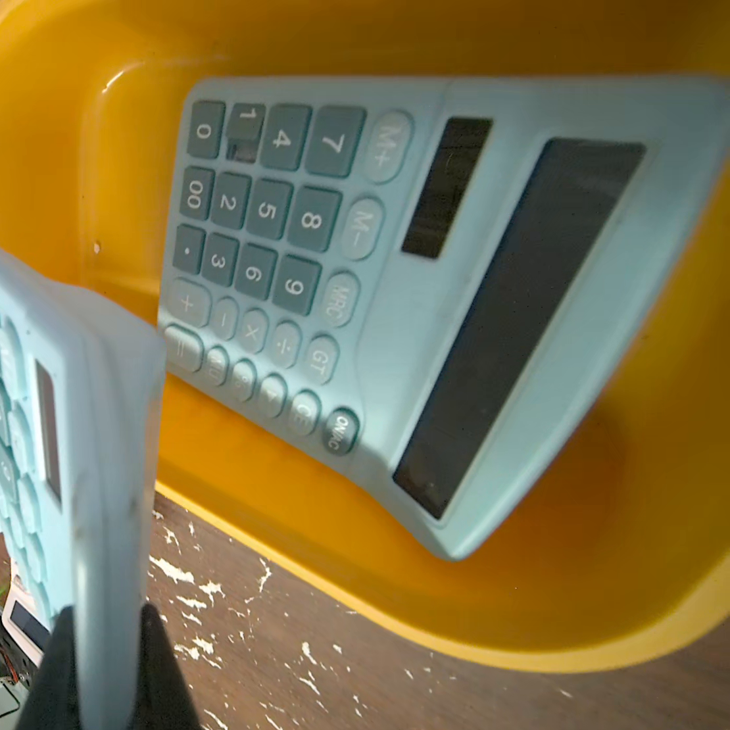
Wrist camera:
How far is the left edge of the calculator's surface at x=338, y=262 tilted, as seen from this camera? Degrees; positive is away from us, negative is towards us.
24
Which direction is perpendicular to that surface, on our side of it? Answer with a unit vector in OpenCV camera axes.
x=-0.37, y=0.25, z=-0.89
